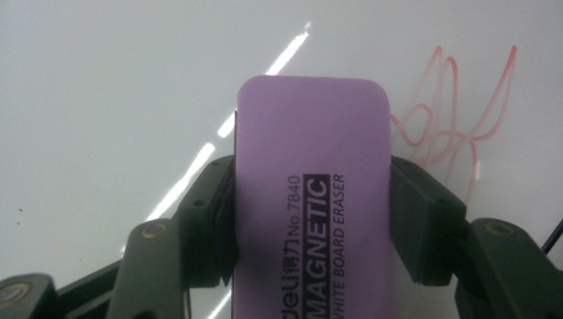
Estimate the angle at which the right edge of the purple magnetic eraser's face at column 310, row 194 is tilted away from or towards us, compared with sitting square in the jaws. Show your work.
Normal (right, down, forward): x=0.02, y=-0.09, z=-1.00
Line between the fingertips: x=1.00, y=0.00, z=0.00
Result: away by 1 degree
